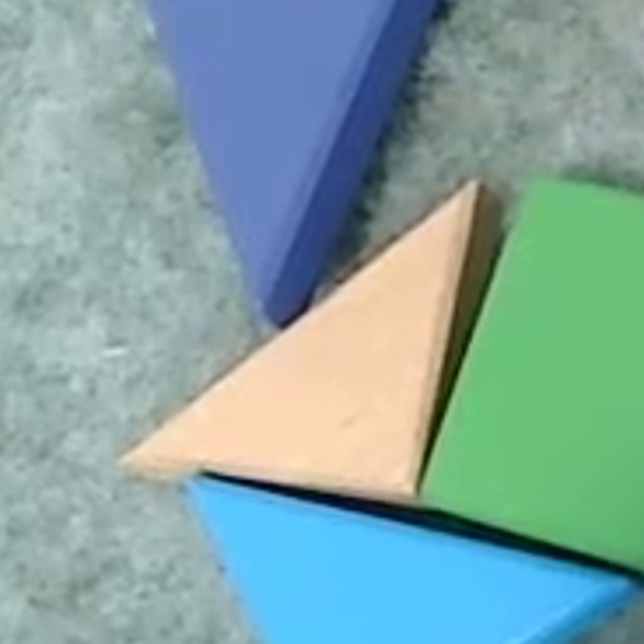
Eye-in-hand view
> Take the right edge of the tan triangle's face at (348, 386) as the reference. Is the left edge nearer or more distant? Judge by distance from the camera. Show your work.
Normal (right, down, forward): x=-0.53, y=-0.41, z=-0.74
Result: more distant
